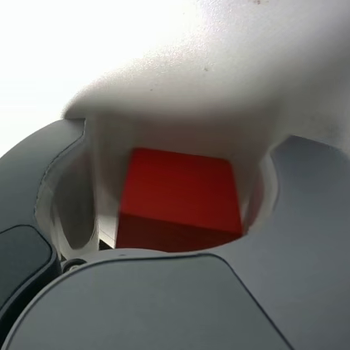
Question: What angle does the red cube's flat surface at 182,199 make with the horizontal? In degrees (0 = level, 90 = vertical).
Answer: 89 deg.

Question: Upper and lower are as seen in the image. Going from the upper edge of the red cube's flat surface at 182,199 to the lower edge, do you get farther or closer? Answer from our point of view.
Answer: Closer.

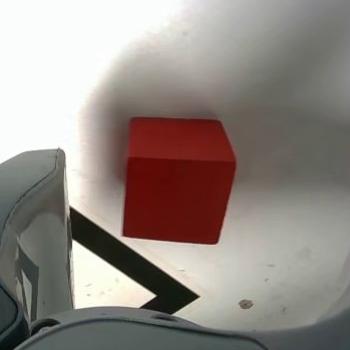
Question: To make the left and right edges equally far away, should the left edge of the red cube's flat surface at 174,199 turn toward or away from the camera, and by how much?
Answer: Turn it 3 deg away from the camera.

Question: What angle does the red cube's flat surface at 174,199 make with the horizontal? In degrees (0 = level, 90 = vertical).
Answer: 1 deg.

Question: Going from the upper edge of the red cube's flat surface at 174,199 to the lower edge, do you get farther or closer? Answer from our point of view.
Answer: Farther.

